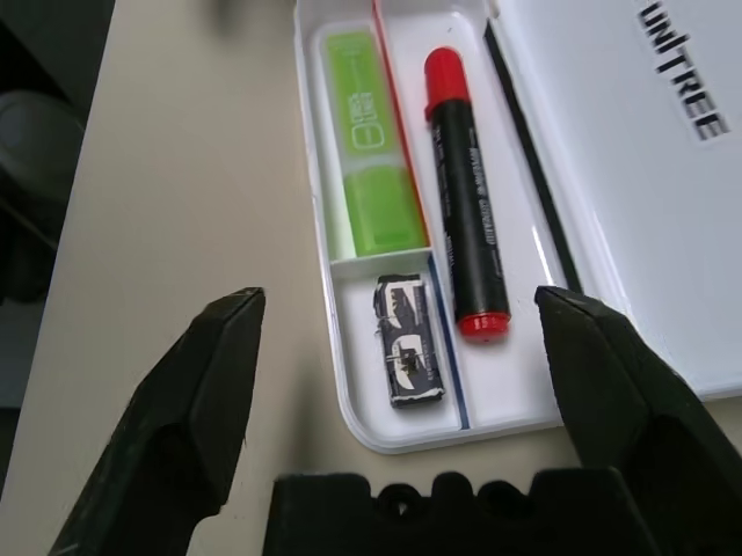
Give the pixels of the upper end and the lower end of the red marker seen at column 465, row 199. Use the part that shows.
column 439, row 48 and column 488, row 340

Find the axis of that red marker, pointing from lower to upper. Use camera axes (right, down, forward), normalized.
(-0.07, -0.93, 0.35)

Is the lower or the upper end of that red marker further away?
the upper end

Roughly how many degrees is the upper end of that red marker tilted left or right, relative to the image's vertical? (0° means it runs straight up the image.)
10° left

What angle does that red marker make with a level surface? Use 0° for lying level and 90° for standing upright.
1°

